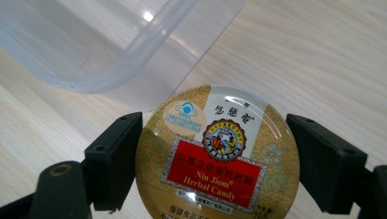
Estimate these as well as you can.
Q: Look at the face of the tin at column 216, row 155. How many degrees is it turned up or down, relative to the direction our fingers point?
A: 22° up
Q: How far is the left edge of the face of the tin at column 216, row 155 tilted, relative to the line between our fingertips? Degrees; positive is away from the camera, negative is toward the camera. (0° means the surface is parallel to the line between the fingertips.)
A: 4
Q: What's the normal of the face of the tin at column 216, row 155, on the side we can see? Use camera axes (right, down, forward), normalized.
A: x=-0.06, y=-0.08, z=-1.00
